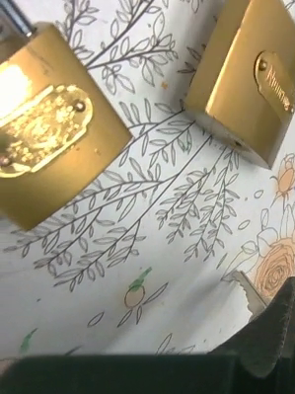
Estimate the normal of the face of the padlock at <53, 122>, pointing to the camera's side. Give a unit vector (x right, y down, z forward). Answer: x=0.56, y=0.27, z=-0.78
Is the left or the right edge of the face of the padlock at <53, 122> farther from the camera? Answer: The right edge
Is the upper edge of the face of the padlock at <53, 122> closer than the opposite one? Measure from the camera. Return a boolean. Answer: True
